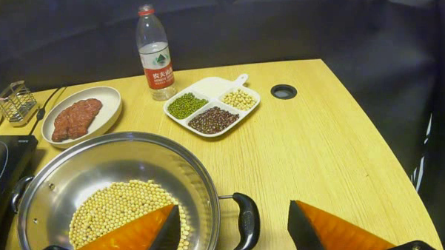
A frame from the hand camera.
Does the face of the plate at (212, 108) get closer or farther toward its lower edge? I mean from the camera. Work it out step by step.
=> Normal (right, down, forward): [-0.14, -0.69, -0.71]
Result: Closer
